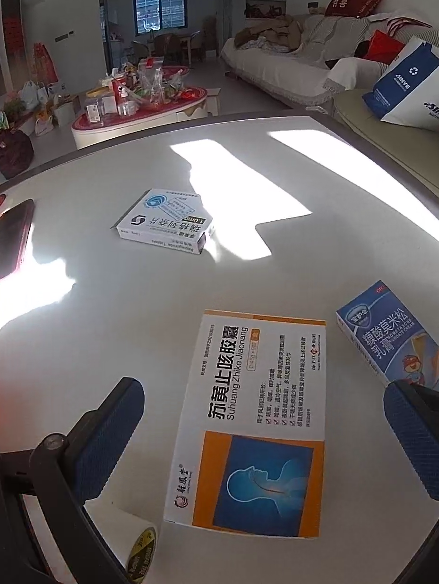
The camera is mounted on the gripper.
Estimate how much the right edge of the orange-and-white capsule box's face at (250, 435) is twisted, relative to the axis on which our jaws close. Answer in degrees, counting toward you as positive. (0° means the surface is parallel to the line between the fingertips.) -2
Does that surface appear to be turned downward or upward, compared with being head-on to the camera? Upward
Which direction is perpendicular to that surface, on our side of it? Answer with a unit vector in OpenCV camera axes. [-0.08, -0.61, -0.79]
